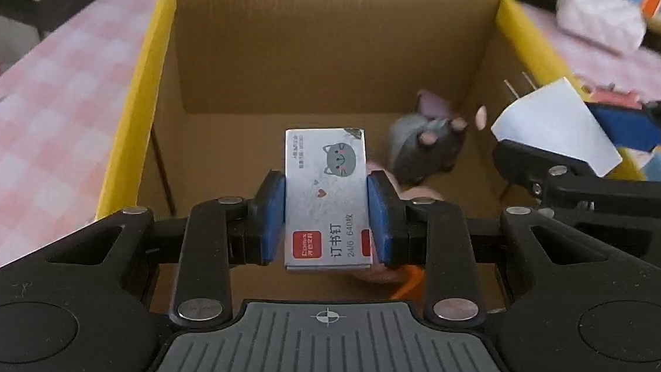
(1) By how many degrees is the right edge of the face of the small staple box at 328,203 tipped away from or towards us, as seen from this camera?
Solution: 0°
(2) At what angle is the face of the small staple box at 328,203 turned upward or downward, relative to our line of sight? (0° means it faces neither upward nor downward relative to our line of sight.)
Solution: 22° up
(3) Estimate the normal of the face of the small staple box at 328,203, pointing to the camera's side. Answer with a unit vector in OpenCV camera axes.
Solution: x=0.01, y=-0.41, z=-0.91
